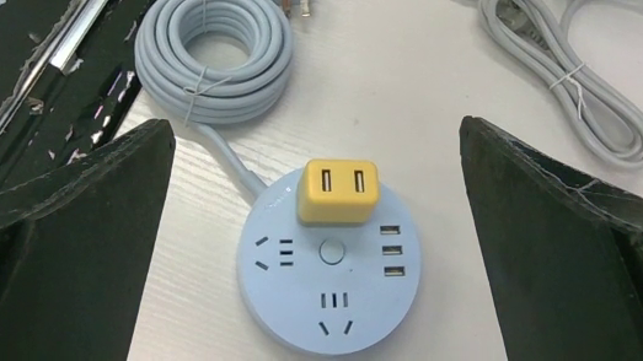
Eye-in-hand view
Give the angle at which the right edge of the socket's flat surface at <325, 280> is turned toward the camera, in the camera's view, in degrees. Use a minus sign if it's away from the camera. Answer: -9
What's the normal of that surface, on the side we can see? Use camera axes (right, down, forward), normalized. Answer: (0.14, -0.29, -0.95)
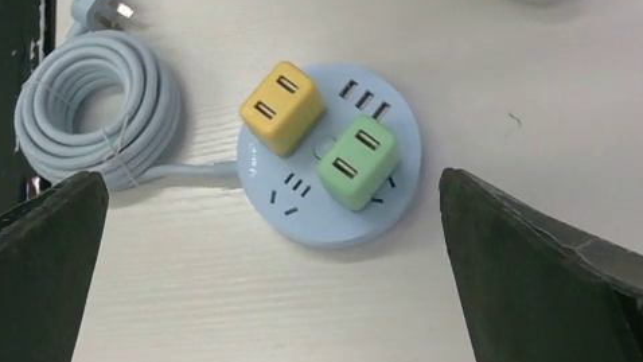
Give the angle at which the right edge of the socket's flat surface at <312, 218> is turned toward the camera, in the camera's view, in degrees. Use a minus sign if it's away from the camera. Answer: 9
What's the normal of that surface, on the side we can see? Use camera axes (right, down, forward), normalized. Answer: (-0.14, -0.21, -0.97)
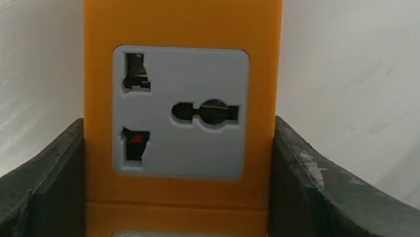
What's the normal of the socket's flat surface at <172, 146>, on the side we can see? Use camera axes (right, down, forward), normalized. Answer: (0.02, 0.28, -0.96)
